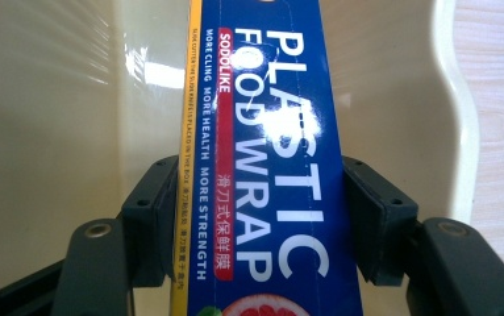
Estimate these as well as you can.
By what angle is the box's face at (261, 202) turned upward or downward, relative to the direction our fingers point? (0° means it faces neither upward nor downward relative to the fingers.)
39° upward

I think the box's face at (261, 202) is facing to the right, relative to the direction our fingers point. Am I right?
yep

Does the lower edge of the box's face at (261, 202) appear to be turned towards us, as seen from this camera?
yep

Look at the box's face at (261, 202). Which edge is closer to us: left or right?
the left edge

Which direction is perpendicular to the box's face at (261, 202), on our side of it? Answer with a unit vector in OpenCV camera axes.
[0.19, -0.35, -0.92]

